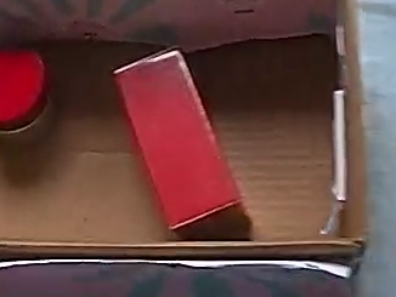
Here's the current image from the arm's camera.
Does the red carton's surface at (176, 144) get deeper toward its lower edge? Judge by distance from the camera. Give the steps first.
Normal (right, down, forward): x=-0.22, y=-0.34, z=-0.91
Result: No.
